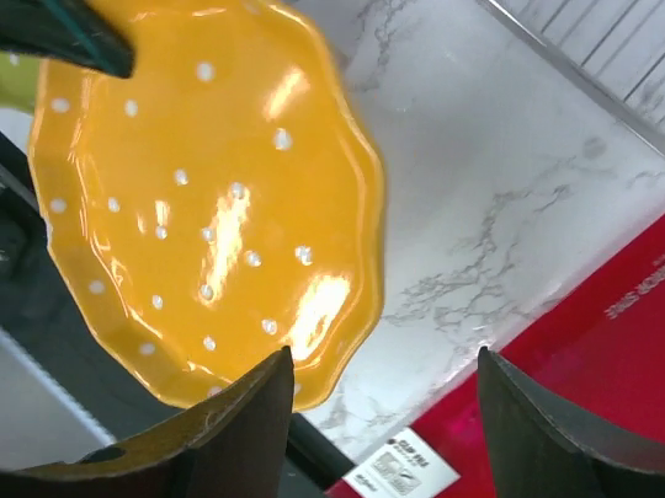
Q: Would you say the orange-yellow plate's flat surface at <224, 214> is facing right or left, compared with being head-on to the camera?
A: left
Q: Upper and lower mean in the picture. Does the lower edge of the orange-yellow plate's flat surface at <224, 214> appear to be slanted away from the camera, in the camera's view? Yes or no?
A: yes
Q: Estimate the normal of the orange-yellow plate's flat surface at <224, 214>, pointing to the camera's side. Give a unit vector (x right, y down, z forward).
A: (-0.52, 0.20, -0.83)
